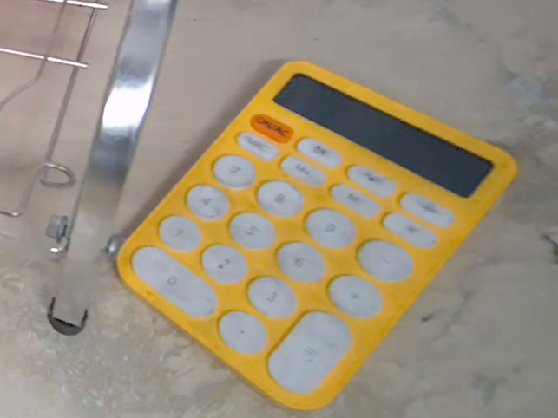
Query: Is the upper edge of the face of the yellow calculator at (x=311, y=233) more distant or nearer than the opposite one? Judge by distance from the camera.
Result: More distant
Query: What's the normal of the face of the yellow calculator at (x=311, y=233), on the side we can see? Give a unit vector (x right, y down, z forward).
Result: [0.28, -0.40, -0.87]
